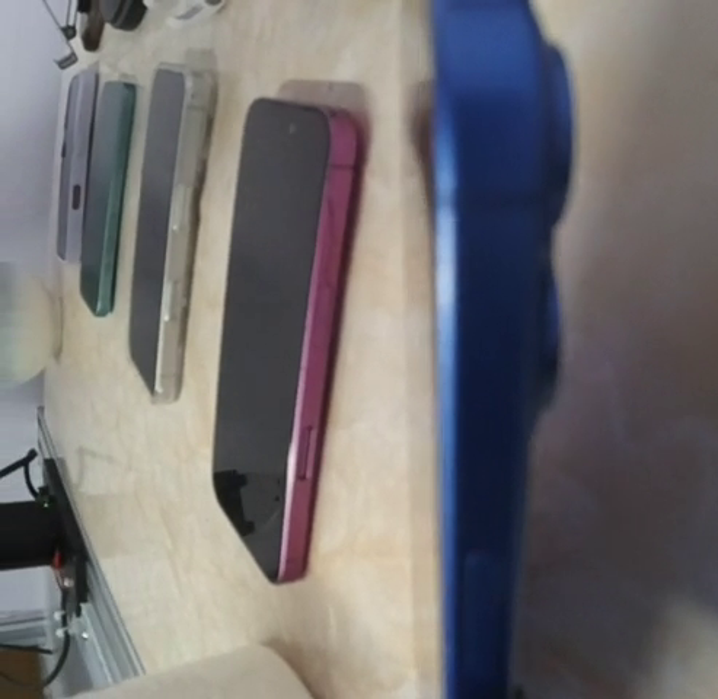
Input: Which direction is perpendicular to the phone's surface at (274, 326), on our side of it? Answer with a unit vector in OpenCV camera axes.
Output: [-0.87, 0.03, -0.48]
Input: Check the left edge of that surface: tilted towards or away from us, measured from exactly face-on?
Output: away
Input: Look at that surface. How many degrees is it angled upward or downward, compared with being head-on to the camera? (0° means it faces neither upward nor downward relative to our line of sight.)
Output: 2 deg down
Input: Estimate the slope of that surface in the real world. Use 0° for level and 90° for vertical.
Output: 1 deg
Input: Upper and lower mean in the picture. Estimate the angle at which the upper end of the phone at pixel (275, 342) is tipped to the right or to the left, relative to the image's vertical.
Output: 4 deg right
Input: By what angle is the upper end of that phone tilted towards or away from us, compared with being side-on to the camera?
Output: 15 deg towards
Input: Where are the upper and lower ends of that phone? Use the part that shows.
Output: (297, 103) and (263, 581)
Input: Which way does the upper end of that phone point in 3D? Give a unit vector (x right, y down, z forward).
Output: [0.09, -0.97, -0.23]
